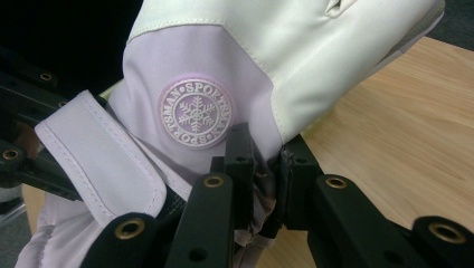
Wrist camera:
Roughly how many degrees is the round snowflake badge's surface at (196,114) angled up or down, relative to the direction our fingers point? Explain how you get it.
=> Normal (right, down, forward): x=0.07, y=0.35, z=-0.93
Fingers: x=-0.01, y=-0.31, z=0.95
Result: down by 3 deg
